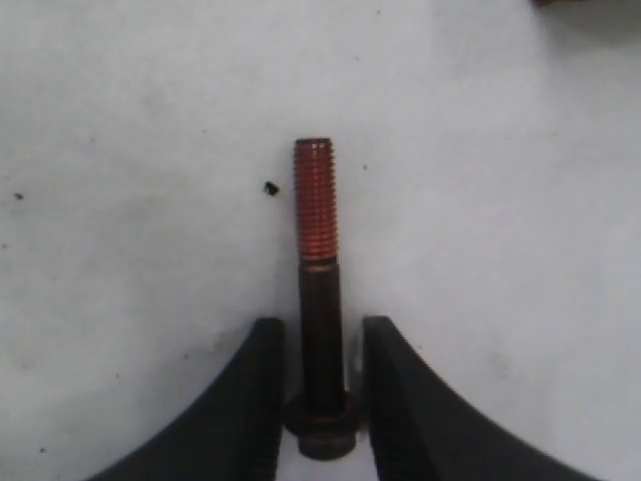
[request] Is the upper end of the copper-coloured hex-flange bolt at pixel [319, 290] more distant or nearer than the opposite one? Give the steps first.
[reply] Ends: upper [316, 138]; lower [323, 459]
Axis, lower to upper (right, down, forward): x=-0.02, y=-0.98, z=-0.19
Result: nearer
